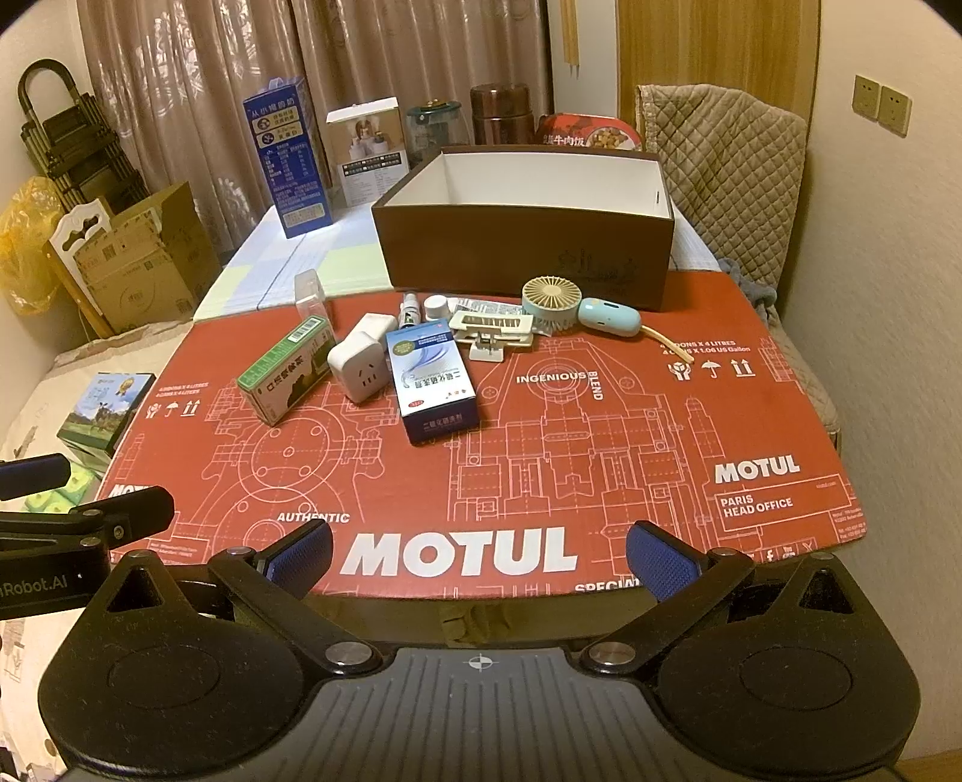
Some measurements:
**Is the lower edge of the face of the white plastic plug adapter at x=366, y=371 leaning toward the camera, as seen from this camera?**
no

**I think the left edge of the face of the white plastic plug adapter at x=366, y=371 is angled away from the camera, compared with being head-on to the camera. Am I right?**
no

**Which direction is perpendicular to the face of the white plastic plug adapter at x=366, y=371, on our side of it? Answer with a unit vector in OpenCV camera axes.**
x=0.68, y=0.48, z=-0.55

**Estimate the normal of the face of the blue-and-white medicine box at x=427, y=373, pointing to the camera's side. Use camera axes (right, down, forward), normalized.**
x=-0.10, y=-0.69, z=-0.72

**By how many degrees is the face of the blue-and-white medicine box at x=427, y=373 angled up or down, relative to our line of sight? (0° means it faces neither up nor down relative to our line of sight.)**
47° up

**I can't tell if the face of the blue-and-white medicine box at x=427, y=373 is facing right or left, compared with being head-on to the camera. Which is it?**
left

